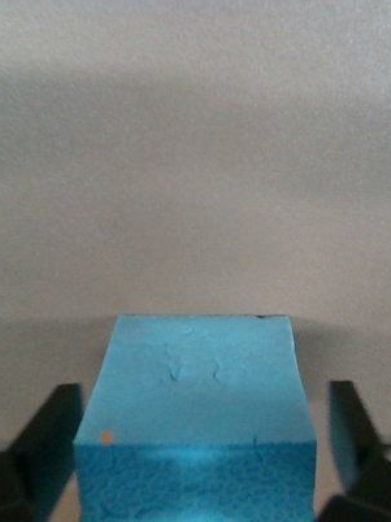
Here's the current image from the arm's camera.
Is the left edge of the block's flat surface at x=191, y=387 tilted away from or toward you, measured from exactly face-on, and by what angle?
1 deg toward me.

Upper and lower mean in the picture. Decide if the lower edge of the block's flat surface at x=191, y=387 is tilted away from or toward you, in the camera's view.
Toward me.

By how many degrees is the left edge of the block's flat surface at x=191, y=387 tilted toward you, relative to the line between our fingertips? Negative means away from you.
4

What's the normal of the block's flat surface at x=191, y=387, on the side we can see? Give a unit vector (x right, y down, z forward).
[0.03, -0.93, -0.38]

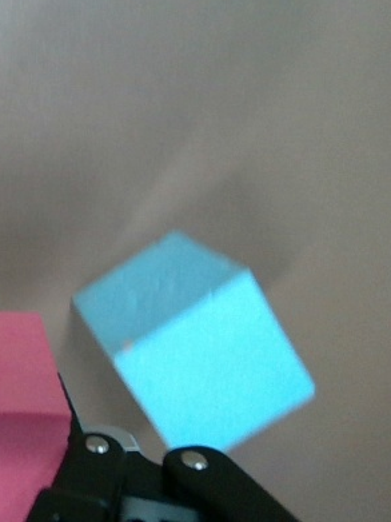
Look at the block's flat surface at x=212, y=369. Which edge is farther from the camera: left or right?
The right edge.

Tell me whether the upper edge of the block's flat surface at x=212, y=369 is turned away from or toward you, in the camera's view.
Toward me.

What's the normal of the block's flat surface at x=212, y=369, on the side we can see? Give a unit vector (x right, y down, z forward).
[0.41, 0.29, -0.87]

